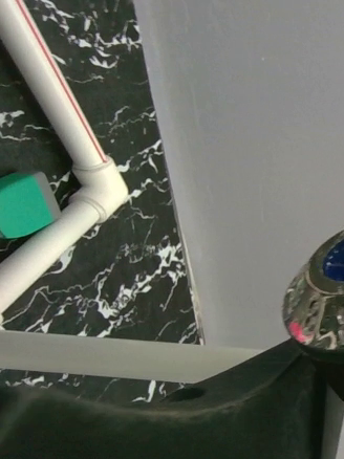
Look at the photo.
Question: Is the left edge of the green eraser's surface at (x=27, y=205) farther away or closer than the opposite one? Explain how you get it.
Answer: Normal (right, down, forward): [0.81, 0.09, -0.57]
Result: closer

